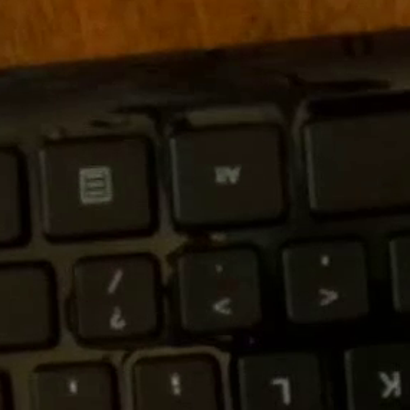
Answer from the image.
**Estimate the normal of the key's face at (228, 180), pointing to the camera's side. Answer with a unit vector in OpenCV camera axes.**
[-0.12, -0.13, -0.98]

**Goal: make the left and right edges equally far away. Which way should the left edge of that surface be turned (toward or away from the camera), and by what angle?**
Turn it toward the camera by 6°.

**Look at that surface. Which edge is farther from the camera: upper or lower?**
Upper.

